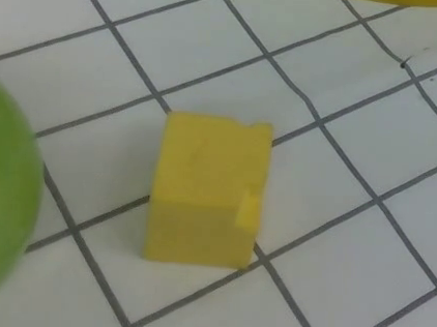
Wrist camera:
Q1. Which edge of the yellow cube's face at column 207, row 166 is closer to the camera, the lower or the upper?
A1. the lower edge

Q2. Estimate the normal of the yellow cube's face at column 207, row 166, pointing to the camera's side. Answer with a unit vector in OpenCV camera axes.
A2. (0.10, -0.56, -0.82)

